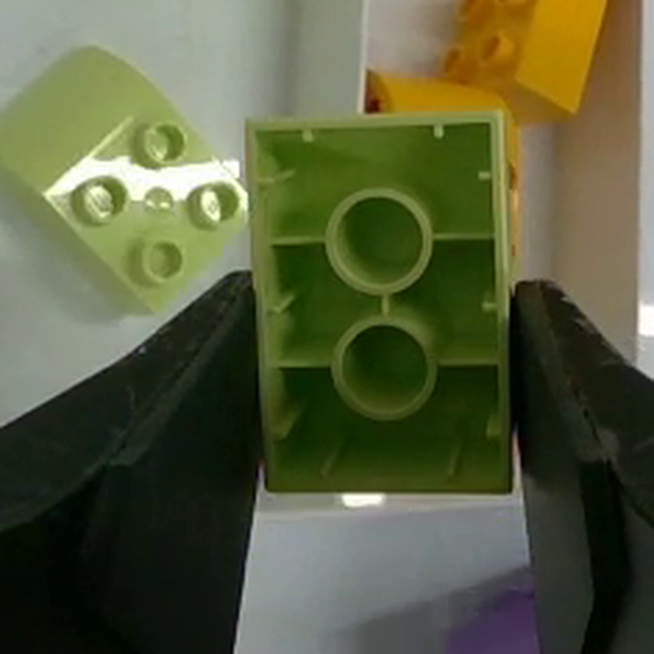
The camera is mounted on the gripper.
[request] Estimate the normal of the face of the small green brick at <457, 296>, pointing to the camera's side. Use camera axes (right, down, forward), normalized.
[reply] [-0.26, 0.16, -0.95]
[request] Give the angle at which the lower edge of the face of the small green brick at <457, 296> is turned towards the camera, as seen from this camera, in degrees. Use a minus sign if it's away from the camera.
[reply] -8
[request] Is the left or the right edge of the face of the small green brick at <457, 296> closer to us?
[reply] Right
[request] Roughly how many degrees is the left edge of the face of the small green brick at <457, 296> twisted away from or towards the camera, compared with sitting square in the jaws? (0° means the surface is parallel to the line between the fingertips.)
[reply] 8 degrees away
